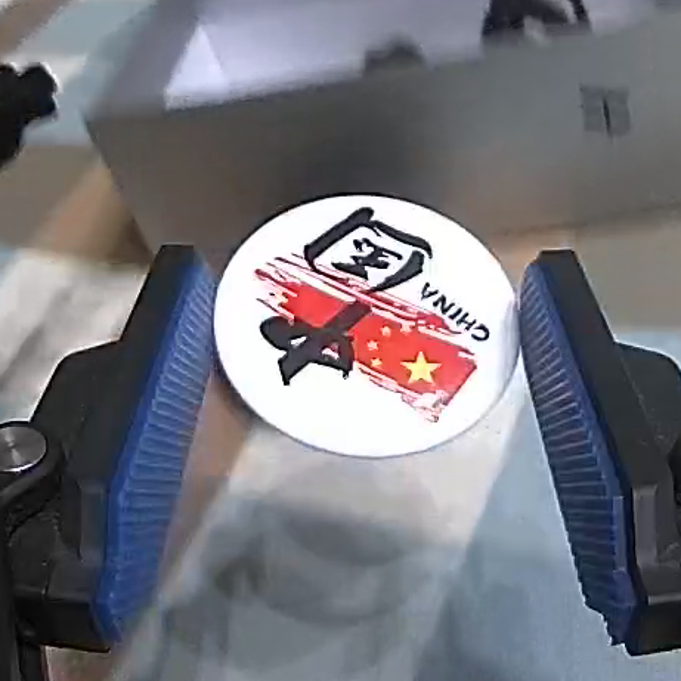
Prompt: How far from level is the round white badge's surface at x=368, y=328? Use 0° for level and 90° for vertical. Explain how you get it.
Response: Normal (right, down, forward): (0.02, -0.41, -0.91)
Up: (-0.29, -0.64, -0.71)
Result: 25°

